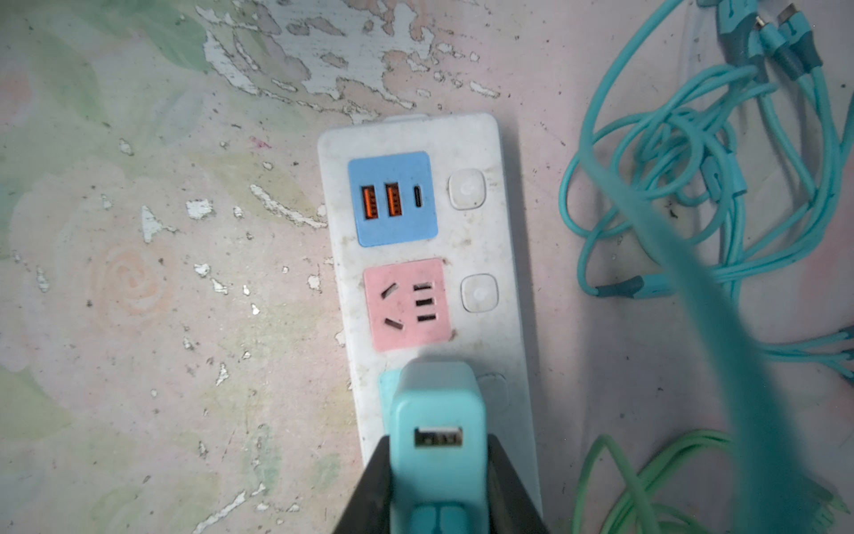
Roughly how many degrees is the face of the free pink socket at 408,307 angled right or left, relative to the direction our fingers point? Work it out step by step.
Normal (right, down, forward): (0.06, -0.02, -1.00)
Fingers: (0.01, -0.42, 0.91)
Result: 5° right.

